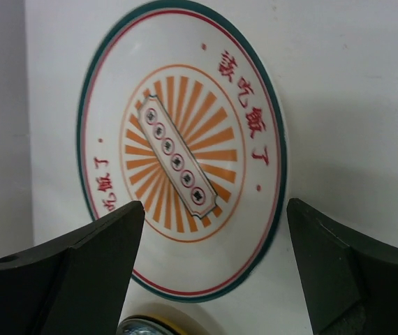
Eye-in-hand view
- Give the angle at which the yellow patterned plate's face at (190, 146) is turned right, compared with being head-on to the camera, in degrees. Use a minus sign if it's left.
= -39
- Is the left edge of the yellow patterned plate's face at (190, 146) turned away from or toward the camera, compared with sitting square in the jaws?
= Away
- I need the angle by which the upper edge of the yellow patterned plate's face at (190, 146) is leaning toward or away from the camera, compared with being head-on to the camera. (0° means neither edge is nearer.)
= Toward by 3°
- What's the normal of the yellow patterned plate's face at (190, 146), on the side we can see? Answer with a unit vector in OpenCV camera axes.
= x=-0.61, y=0.10, z=-0.79
